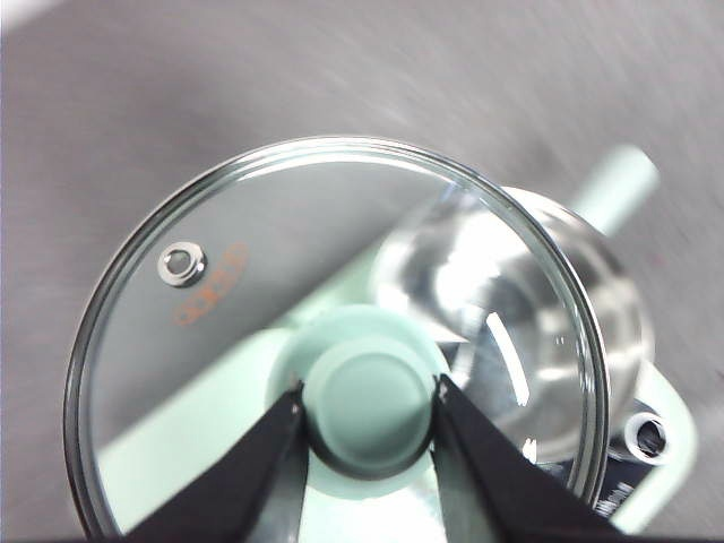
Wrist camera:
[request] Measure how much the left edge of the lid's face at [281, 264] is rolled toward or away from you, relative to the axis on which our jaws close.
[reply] 8° toward
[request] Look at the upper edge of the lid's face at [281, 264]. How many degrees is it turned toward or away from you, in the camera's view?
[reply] 7° away
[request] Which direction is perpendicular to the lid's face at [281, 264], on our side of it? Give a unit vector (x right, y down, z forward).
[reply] x=0.12, y=-0.11, z=-0.99
